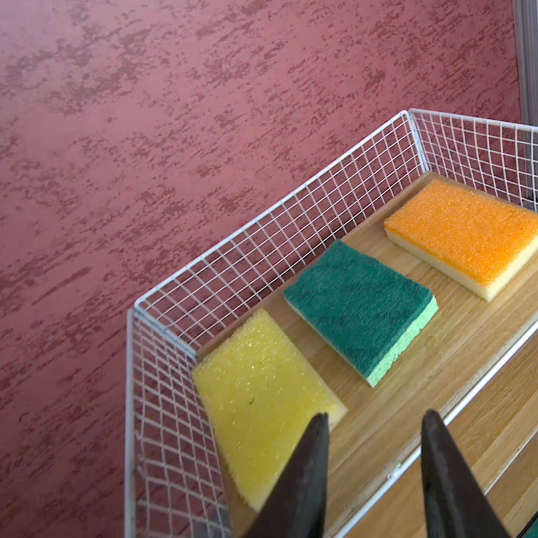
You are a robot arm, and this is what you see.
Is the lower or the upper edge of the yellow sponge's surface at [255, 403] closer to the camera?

the lower edge

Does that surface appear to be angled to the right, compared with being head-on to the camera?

no

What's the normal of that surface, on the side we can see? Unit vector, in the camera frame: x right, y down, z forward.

(-0.51, -0.66, -0.55)

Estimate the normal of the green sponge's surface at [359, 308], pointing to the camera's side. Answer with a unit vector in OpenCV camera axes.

(-0.52, -0.65, -0.55)

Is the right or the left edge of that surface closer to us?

the right edge

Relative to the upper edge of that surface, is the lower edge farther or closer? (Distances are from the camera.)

closer

